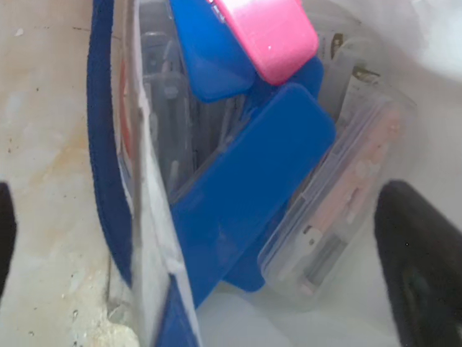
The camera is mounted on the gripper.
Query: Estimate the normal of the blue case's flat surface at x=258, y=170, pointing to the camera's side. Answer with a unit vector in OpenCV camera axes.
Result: [0.19, 0.19, -0.96]
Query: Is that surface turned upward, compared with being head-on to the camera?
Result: no
